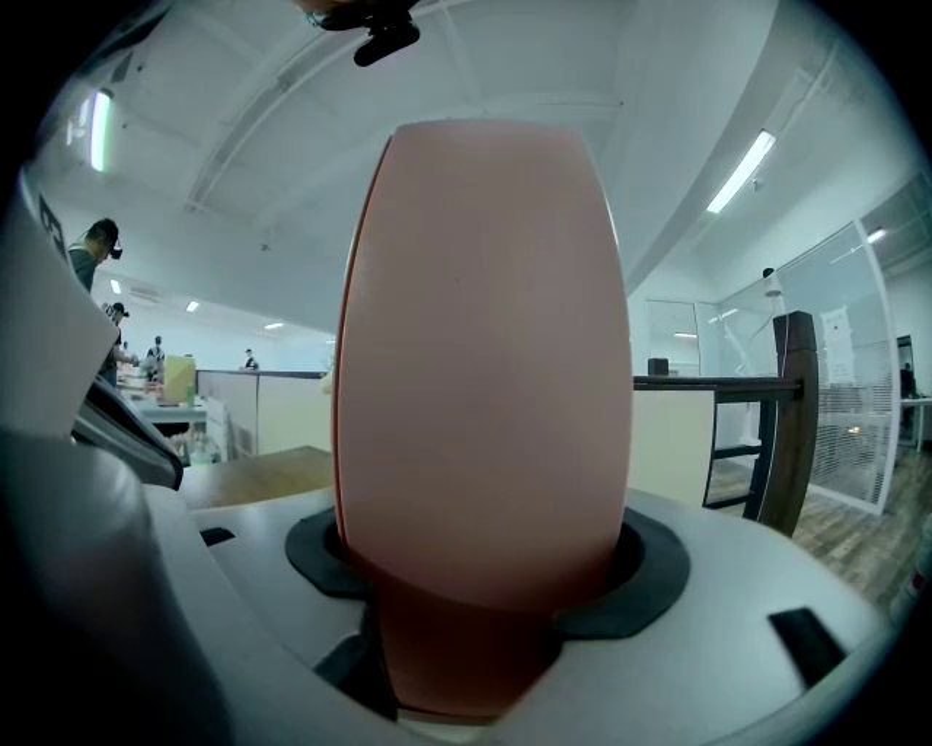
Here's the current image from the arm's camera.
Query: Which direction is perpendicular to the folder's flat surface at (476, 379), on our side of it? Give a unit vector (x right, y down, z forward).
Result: [-0.04, -0.07, -1.00]
